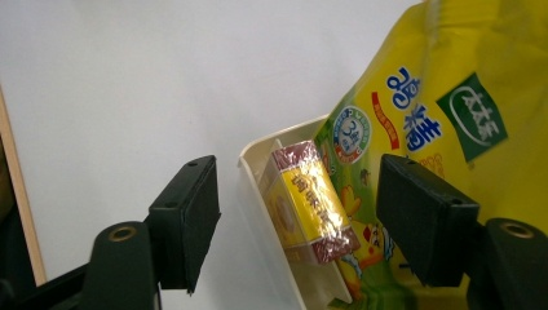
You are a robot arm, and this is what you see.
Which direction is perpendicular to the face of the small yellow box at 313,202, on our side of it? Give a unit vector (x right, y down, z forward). x=0.09, y=-0.33, z=-0.94
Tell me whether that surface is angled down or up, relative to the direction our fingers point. Up
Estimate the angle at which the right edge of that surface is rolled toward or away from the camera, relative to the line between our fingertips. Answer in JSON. {"direction": "away", "degrees": 5}
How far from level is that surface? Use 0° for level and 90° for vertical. 6°
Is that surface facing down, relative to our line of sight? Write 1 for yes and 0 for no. 0
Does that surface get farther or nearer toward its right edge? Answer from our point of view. Farther
